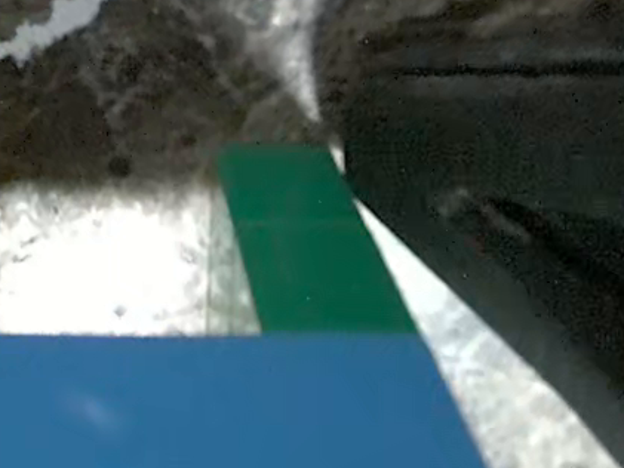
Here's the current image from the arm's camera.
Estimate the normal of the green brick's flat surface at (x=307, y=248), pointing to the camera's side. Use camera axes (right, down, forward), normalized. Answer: [0.05, -0.86, -0.50]
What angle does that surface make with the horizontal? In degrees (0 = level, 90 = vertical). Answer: 89 degrees
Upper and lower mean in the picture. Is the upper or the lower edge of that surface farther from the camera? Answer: upper
